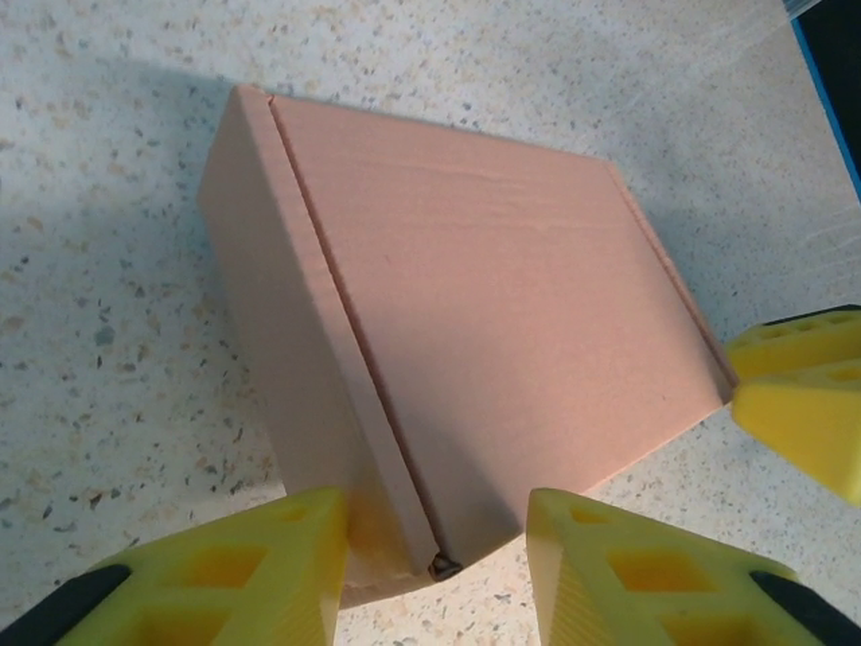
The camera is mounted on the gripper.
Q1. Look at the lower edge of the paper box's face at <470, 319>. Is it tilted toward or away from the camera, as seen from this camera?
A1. Toward

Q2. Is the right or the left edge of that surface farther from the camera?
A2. Right

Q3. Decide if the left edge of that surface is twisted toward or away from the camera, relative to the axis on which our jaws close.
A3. Toward

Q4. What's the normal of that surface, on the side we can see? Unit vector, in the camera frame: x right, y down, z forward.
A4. x=0.55, y=-0.44, z=-0.70

